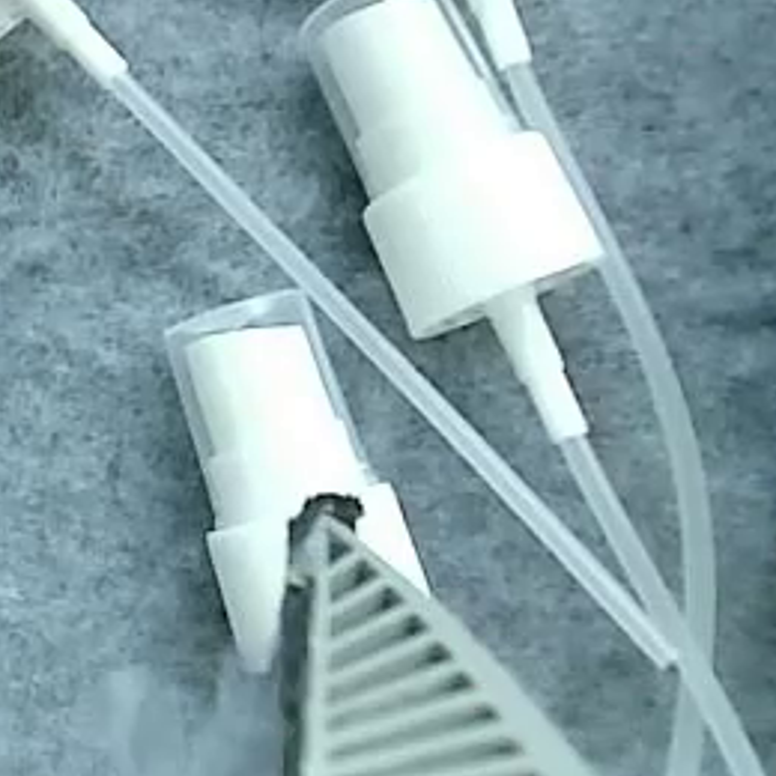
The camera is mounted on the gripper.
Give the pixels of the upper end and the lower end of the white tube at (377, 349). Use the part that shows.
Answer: (114, 74) and (674, 660)
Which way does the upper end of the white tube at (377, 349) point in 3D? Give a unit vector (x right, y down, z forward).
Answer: x=-0.67, y=-0.74, z=-0.06
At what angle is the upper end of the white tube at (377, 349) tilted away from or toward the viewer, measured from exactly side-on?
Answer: Toward the viewer by 2 degrees.
